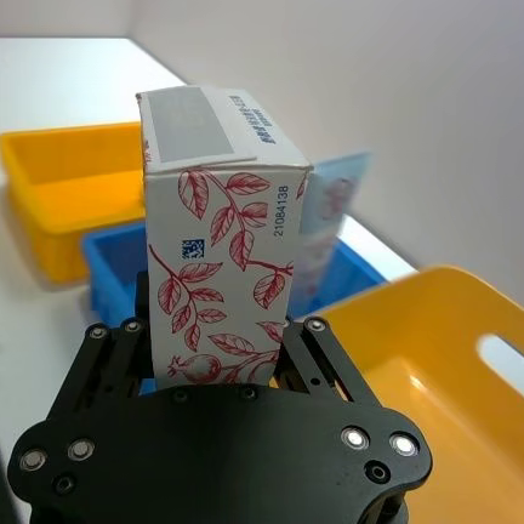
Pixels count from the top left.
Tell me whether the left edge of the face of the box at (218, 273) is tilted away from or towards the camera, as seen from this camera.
Towards the camera

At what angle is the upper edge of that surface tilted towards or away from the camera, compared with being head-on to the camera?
Towards the camera by 35 degrees

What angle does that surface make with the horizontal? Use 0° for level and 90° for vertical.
79 degrees

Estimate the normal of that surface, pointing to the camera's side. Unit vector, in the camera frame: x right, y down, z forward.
[0.20, 0.55, -0.81]

